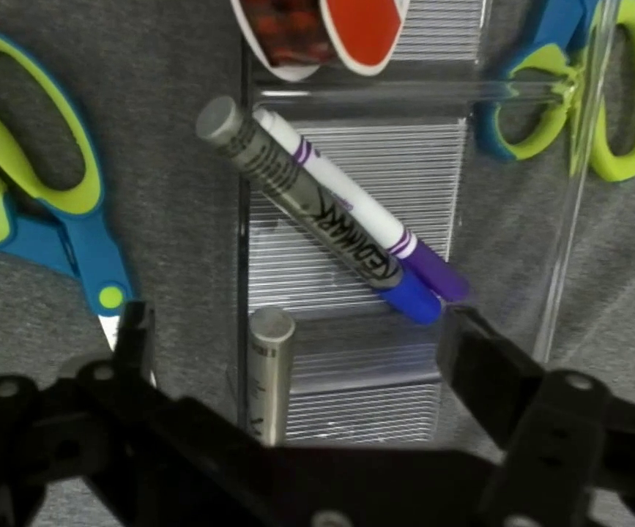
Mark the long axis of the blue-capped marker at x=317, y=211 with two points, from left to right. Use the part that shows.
x=205, y=107 and x=435, y=321
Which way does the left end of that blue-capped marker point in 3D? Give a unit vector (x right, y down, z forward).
(-0.46, -0.38, -0.80)
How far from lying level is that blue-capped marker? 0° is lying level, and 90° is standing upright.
25°
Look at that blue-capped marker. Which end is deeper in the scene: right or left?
the right end
